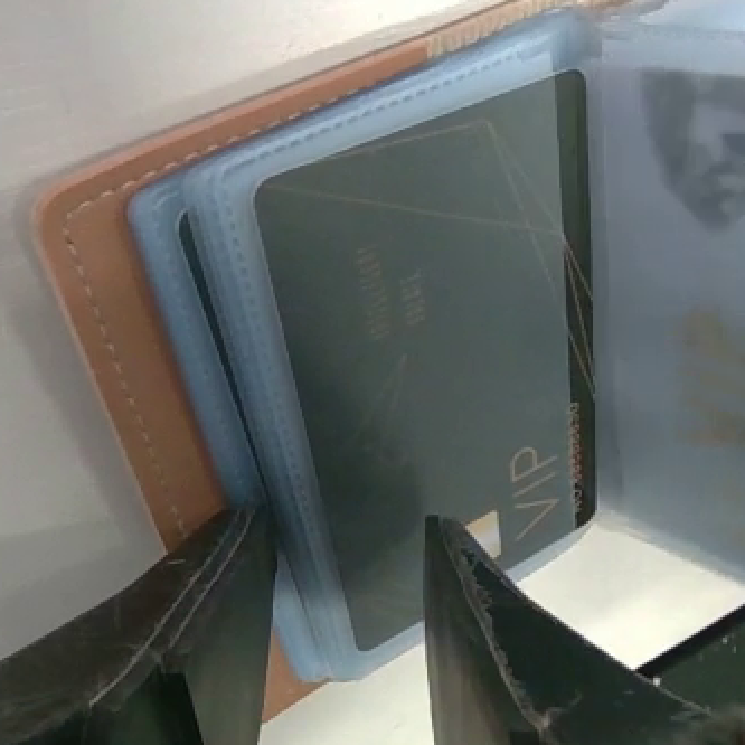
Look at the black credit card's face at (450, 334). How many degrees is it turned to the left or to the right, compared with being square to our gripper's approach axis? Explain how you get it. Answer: Normal (right, down, forward): (0.50, 0.38, -0.78)
Fingers: (0.01, -0.74, 0.67)
Result: 33° right.
